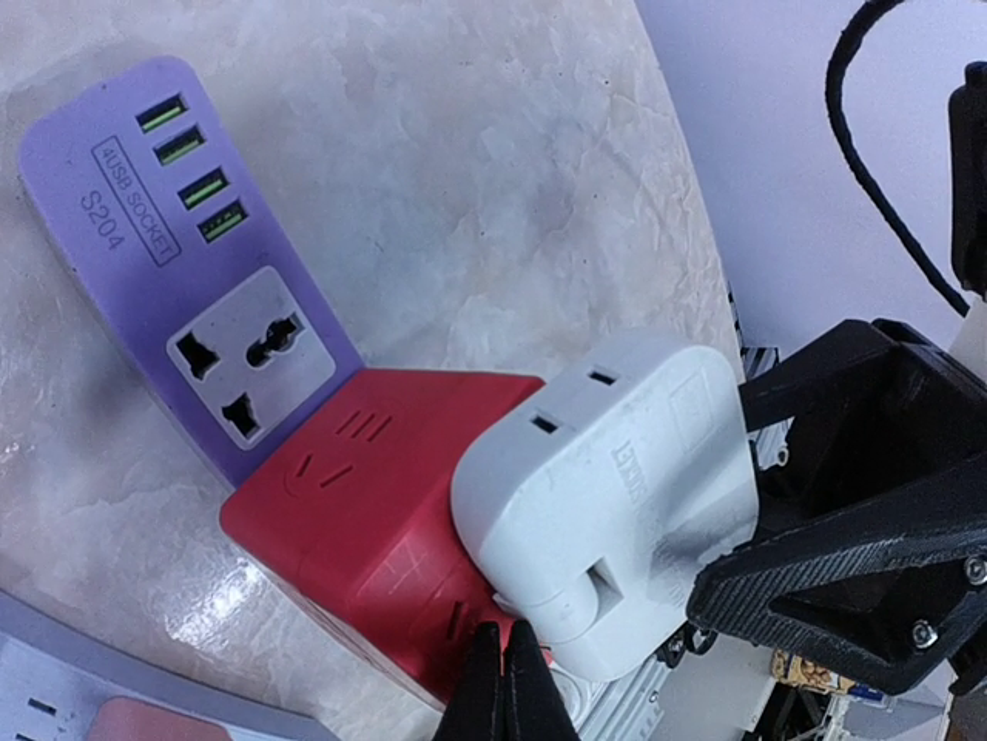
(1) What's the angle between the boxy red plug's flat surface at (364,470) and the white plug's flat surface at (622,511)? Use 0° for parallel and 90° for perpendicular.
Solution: 86 degrees
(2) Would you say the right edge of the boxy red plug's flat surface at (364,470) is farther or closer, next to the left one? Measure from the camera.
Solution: Closer
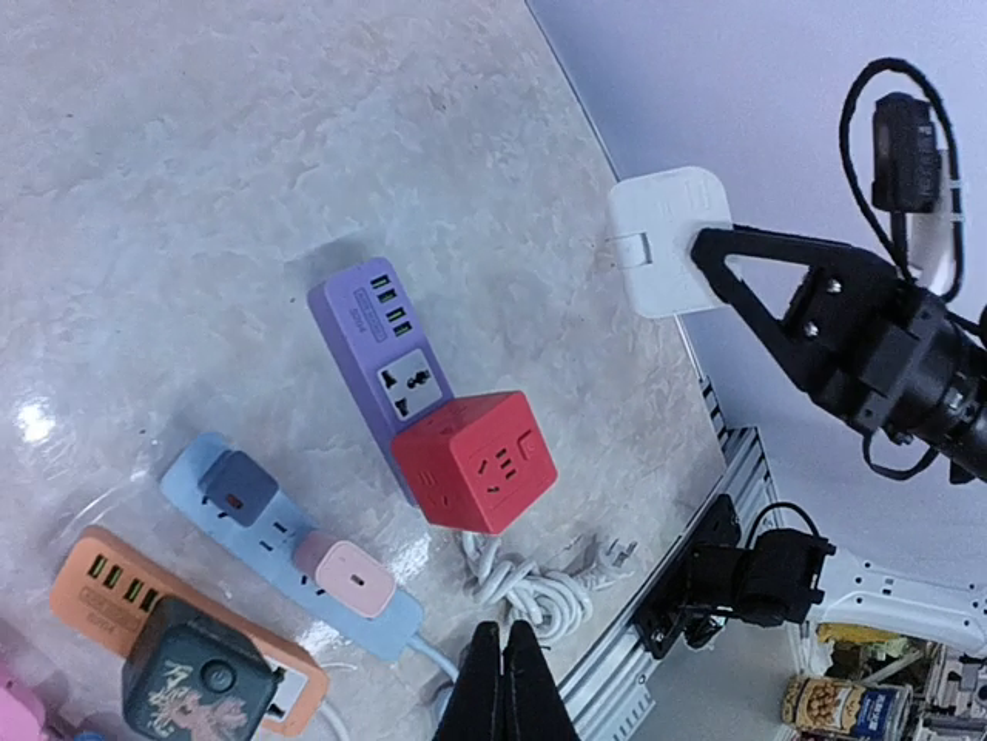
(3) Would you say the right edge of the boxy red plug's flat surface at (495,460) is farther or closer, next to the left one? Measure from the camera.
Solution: Farther
